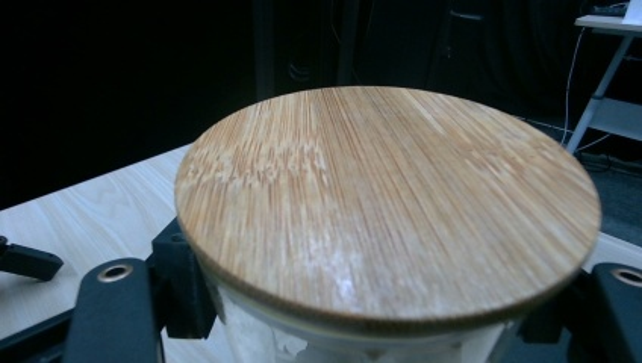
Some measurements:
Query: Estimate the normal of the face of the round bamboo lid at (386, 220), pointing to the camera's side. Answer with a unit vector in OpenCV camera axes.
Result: [0.00, -0.82, -0.58]
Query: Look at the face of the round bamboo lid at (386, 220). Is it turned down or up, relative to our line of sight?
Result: up
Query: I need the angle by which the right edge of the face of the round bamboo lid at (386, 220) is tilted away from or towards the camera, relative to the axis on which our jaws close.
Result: towards by 1°
